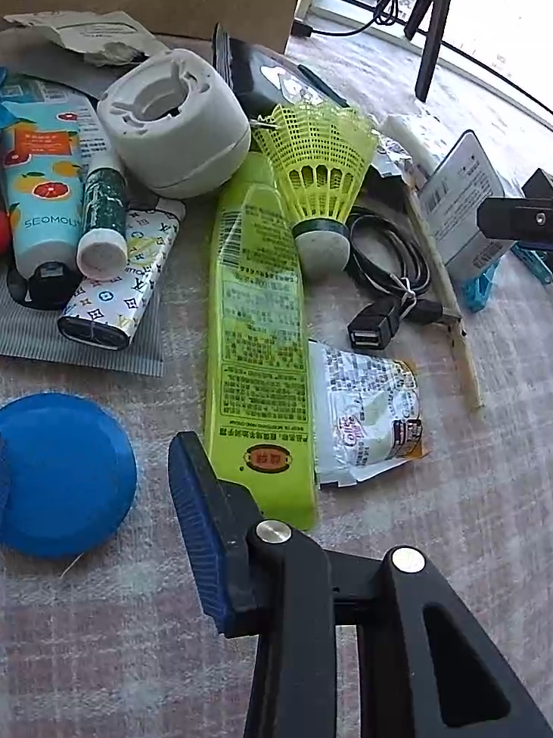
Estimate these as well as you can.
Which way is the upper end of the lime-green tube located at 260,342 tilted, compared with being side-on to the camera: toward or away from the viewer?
Away from the viewer.

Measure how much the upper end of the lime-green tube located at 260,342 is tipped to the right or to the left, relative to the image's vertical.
To the left by 3°.

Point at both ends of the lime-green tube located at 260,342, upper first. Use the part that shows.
239,154 and 262,532

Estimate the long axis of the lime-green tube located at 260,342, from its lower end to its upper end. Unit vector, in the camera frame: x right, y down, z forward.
x=-0.06, y=-0.96, z=0.27

